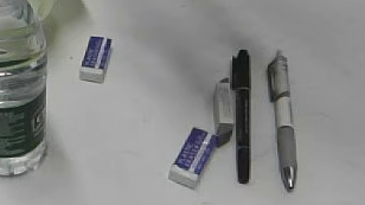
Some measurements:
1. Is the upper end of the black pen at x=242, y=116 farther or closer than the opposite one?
Farther
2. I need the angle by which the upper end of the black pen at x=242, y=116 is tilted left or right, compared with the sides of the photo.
2 degrees left
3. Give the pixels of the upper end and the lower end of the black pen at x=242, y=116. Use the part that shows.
x=240, y=50 and x=244, y=183
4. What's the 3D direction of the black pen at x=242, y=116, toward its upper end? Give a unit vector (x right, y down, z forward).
[0.04, -0.73, 0.68]
